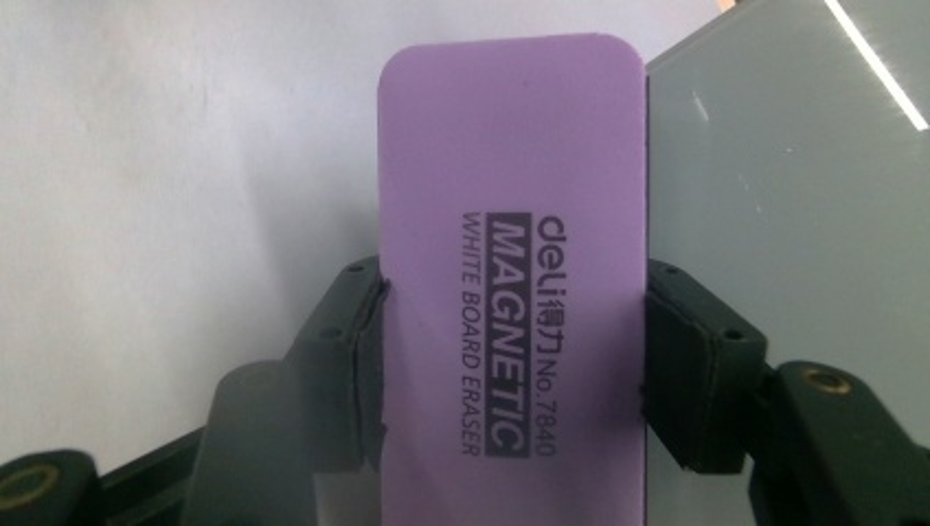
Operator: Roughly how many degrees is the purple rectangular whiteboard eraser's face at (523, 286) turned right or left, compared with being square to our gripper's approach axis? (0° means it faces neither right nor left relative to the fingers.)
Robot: left by 8 degrees
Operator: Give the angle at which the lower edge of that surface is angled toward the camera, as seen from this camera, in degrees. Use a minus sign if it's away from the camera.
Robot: -3
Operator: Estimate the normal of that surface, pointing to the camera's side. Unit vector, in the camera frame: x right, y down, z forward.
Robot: x=-0.12, y=0.00, z=-0.99
